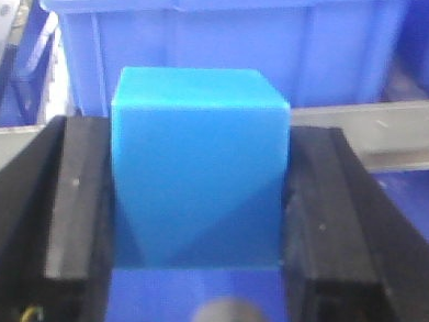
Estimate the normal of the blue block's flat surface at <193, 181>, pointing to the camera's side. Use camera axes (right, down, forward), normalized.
[0.11, 0.56, -0.82]

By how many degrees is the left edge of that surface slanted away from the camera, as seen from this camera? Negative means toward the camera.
-6

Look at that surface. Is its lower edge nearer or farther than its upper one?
farther

